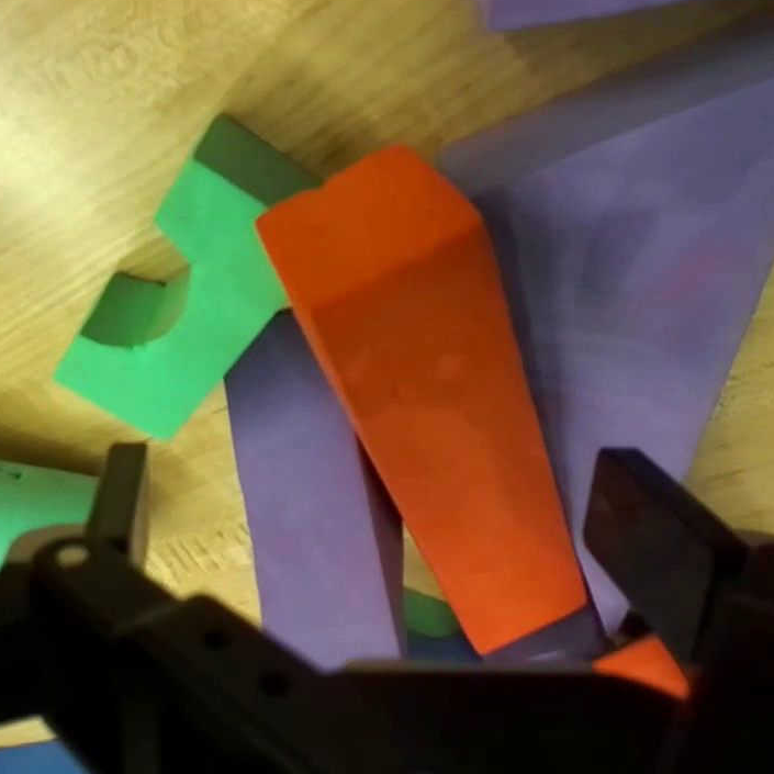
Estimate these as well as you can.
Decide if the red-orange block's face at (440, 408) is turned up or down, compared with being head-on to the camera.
down
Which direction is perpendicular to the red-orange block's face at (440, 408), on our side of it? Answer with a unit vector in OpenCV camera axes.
x=0.33, y=0.64, z=-0.70
